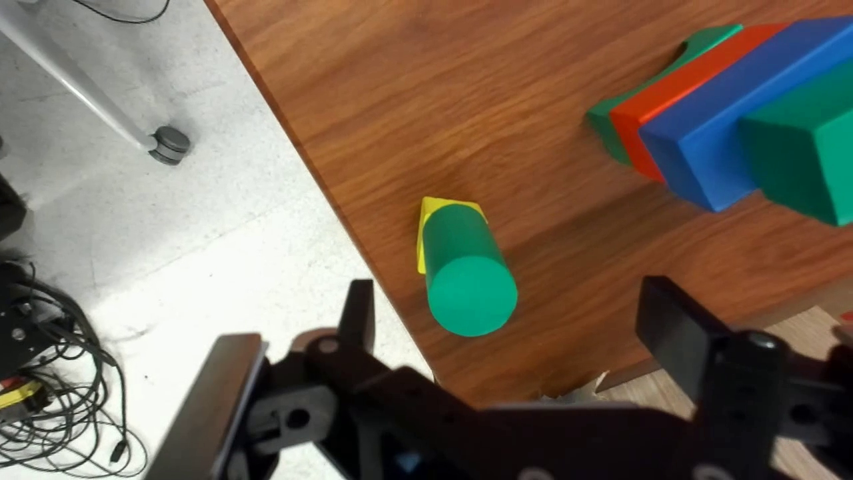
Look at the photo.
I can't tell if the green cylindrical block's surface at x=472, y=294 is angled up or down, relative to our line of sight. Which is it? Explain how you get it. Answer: Normal (right, down, forward): [0.01, 0.29, -0.96]
Result: Down.
